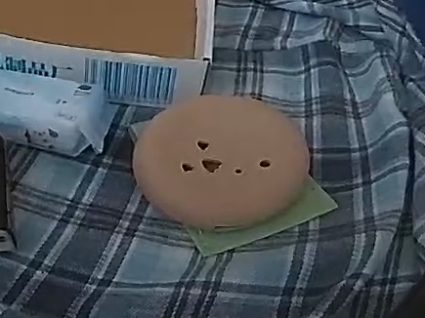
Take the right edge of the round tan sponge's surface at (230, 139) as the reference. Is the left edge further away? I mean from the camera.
nope
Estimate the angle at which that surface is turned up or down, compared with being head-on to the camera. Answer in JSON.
{"direction": "up", "degrees": 39}
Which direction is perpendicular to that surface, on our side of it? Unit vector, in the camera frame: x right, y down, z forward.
x=0.10, y=-0.60, z=-0.80
